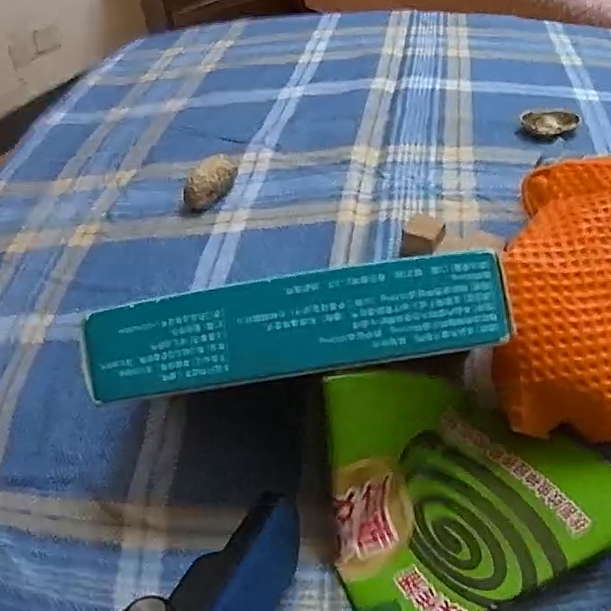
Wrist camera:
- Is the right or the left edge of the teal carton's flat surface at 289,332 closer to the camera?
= Right
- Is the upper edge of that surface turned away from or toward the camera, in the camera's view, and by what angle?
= Away by 3 degrees
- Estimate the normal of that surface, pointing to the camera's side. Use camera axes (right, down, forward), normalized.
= [-0.11, -0.10, -0.99]
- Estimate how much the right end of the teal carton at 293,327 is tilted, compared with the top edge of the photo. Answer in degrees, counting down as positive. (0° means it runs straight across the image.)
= -10
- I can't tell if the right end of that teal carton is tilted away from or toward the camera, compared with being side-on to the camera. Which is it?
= Toward
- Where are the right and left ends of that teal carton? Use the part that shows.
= 508,295 and 82,366
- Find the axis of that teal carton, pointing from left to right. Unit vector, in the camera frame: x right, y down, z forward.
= [0.98, -0.15, -0.10]
